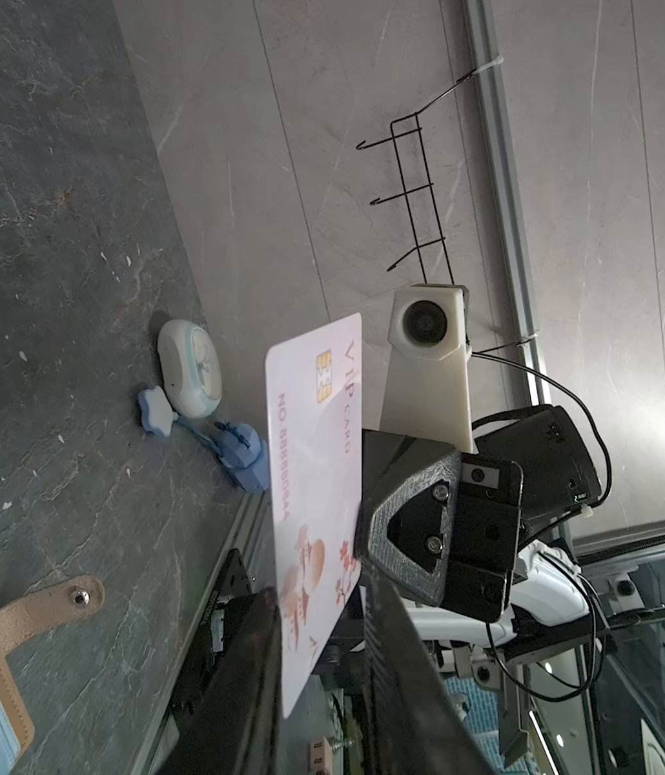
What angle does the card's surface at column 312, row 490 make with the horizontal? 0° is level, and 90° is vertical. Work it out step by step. Normal (right, down, forward): x=0.92, y=0.08, z=-0.38
Up: x=0.97, y=-0.23, z=-0.08
Result: 25°
